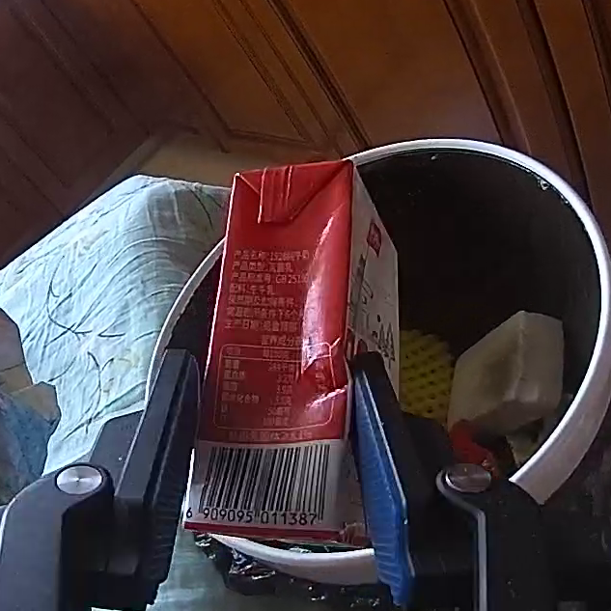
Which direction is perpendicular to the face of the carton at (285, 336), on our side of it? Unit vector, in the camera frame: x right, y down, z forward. [-0.21, -0.38, -0.90]
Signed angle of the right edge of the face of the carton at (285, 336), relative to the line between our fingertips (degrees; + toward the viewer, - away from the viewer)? 15
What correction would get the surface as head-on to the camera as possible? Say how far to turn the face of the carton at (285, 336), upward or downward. turn it 20° downward
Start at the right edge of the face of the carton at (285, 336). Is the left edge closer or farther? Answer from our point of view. farther
